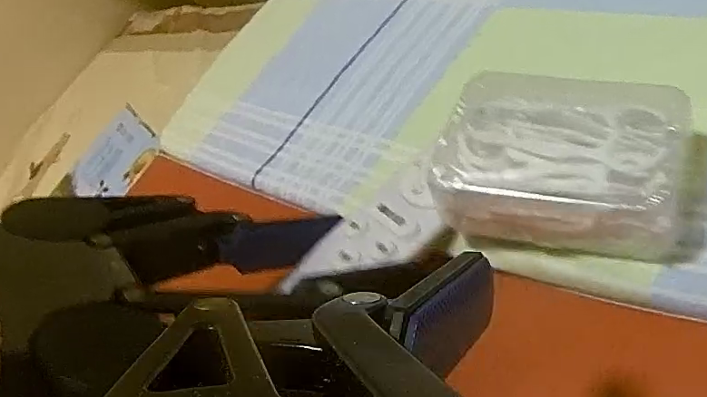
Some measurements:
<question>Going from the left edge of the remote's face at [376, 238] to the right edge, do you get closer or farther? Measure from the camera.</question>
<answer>closer</answer>
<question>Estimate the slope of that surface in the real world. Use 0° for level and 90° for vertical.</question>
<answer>18°</answer>
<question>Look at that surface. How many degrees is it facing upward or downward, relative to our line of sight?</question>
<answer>up by 54°</answer>
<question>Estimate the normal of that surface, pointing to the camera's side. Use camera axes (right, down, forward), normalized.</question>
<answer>(-0.31, -0.80, -0.51)</answer>
